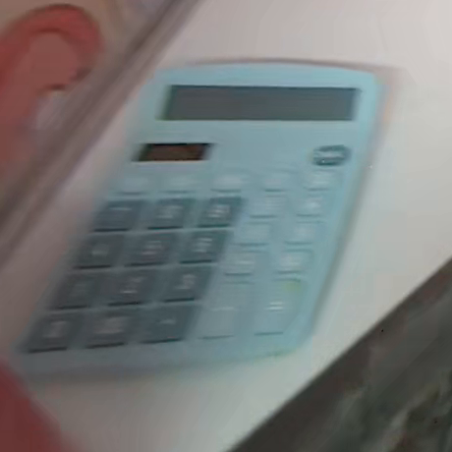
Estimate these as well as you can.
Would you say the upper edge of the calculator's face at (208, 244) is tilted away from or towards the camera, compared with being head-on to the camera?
away

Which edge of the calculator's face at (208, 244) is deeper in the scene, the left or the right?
left

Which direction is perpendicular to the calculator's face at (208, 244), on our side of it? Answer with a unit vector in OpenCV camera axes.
x=-0.29, y=-0.40, z=-0.87

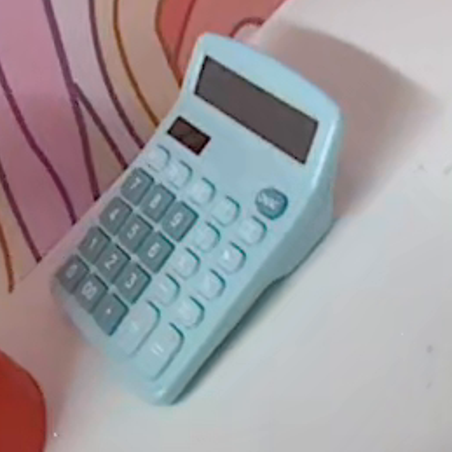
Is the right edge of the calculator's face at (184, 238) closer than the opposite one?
yes

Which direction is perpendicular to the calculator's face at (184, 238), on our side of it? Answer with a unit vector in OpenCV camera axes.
x=-0.60, y=-0.46, z=-0.65

